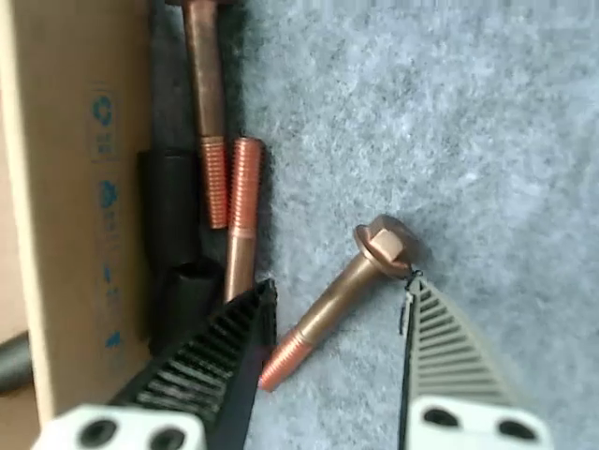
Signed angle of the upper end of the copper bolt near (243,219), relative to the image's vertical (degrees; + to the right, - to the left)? 3
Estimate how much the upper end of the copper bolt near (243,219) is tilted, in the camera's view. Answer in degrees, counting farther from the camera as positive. -13
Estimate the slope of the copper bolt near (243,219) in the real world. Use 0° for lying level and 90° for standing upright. 2 deg
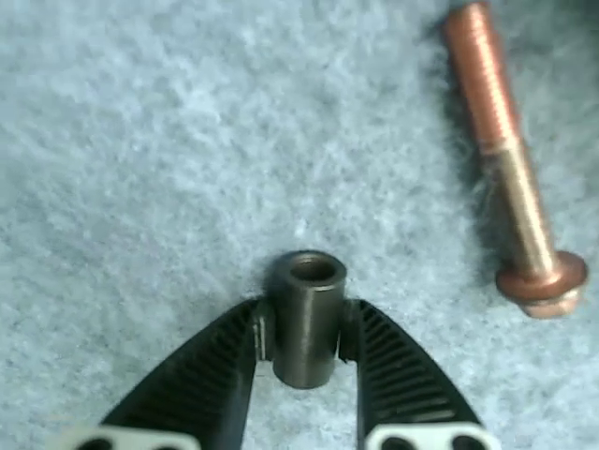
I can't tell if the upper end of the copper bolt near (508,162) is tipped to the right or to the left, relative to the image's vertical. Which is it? To the left
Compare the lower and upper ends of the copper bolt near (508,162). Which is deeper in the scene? The lower end
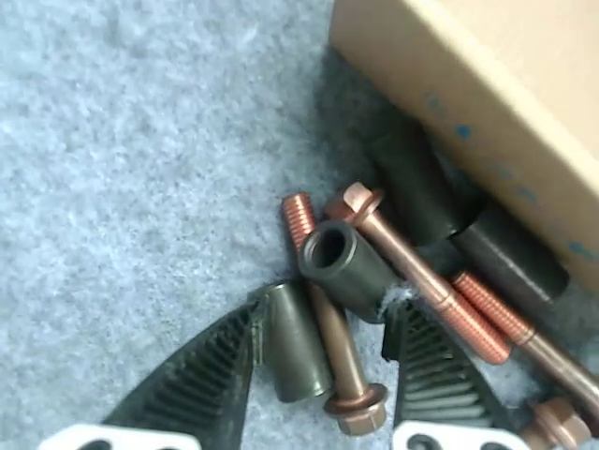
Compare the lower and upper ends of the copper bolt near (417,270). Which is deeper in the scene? The lower end
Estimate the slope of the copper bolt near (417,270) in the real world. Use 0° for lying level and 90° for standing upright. 7 deg
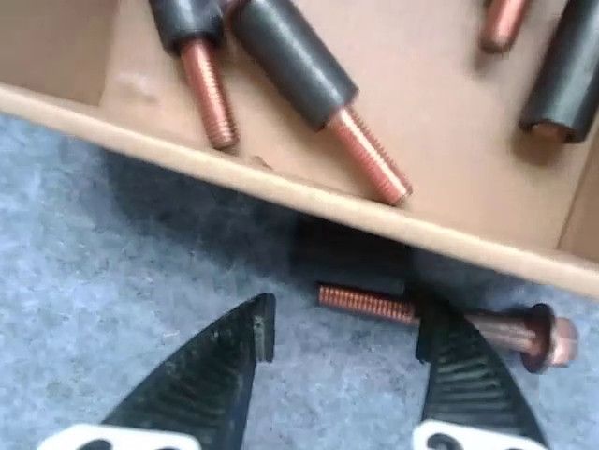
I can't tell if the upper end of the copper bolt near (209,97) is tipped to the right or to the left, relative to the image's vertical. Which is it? To the left
